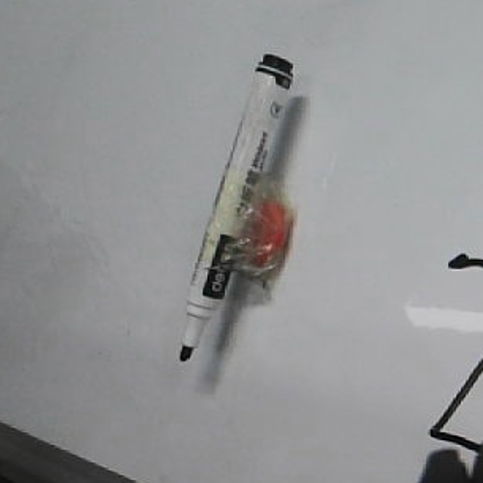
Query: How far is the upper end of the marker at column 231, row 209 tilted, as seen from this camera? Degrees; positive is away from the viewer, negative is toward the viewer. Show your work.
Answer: Ends: upper column 279, row 57; lower column 182, row 360
Axis, lower to upper (right, down, forward): [0.30, -0.94, -0.16]
Result: -7
